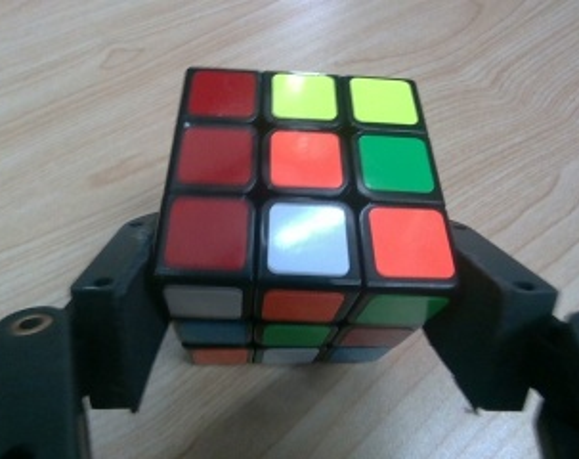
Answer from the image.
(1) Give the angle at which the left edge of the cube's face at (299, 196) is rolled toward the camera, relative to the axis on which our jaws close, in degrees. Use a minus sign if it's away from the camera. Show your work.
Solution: Normal (right, down, forward): x=0.12, y=-0.42, z=-0.90
Line between the fingertips: x=1.00, y=0.00, z=0.08
Result: 2
